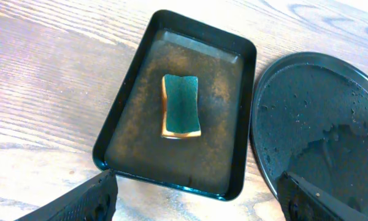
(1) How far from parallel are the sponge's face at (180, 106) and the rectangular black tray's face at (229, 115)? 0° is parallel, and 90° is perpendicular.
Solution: 3°
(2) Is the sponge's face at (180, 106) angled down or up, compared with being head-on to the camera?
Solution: Up
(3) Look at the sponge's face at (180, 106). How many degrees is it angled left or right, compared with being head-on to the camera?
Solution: 8° right
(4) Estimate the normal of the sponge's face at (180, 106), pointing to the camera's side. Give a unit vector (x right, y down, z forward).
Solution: [0.14, -0.36, -0.92]
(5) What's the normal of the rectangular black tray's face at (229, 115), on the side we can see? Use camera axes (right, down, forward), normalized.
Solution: [0.18, -0.38, -0.91]
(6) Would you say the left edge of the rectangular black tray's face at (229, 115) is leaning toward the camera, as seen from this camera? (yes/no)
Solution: Yes
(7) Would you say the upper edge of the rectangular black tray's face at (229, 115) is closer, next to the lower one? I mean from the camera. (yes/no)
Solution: No
